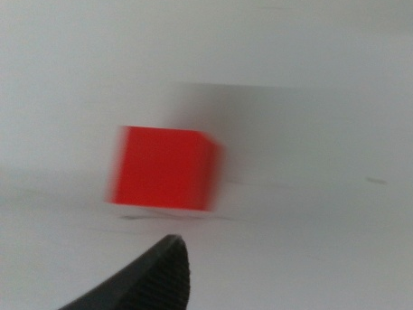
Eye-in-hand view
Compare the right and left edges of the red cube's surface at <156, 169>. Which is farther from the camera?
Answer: left
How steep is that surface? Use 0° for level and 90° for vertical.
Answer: 6°
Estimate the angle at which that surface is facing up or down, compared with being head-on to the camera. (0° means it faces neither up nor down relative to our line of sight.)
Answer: 4° up
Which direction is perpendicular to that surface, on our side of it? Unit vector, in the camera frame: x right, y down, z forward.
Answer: (-0.21, -0.10, -0.97)
